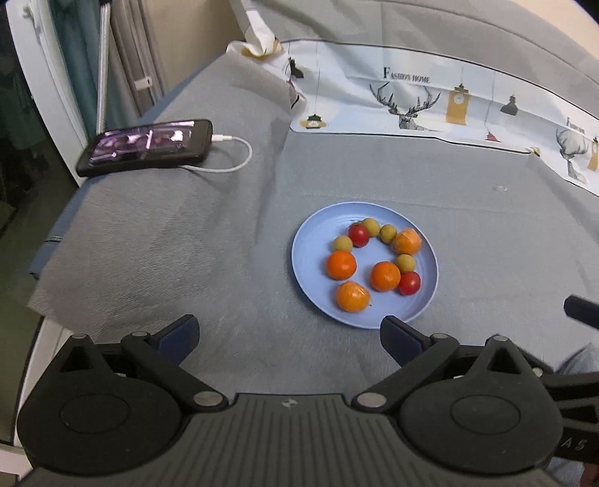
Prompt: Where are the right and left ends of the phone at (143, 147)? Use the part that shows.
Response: (213, 139) and (74, 161)

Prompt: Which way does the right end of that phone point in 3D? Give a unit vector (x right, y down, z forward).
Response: (0.97, -0.08, 0.23)

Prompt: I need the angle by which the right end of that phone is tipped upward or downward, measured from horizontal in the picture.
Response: Upward by 9°

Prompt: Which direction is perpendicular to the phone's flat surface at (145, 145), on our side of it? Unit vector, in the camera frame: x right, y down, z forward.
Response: (0.14, -0.55, -0.82)

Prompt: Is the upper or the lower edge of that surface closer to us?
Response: The lower edge

